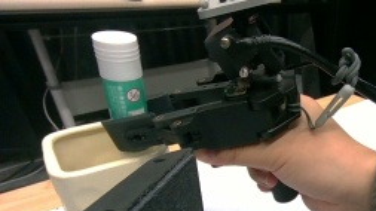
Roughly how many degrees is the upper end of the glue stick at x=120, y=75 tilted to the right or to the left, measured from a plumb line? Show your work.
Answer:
Ends: upper x=112, y=30; lower x=128, y=117
Axis, lower to upper (right, down, forward): x=-0.05, y=-0.96, z=-0.29
Up: x=-0.12, y=-0.93, z=-0.36
Result: 5° right.
